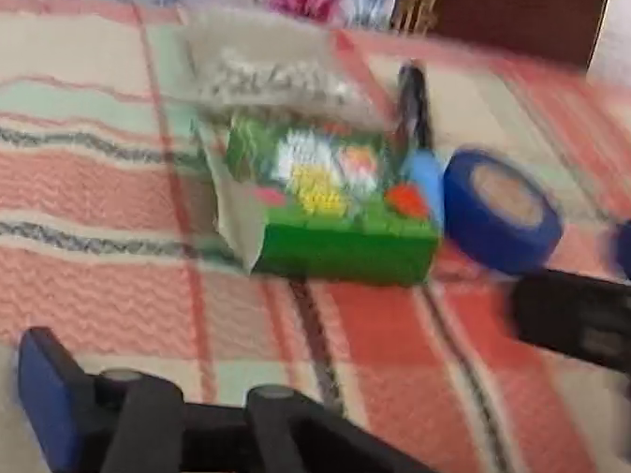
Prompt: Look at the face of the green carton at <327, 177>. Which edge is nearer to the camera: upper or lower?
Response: the lower edge

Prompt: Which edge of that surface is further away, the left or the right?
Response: the right edge

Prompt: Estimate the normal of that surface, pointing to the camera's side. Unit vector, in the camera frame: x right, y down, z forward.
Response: x=0.29, y=-0.76, z=-0.58

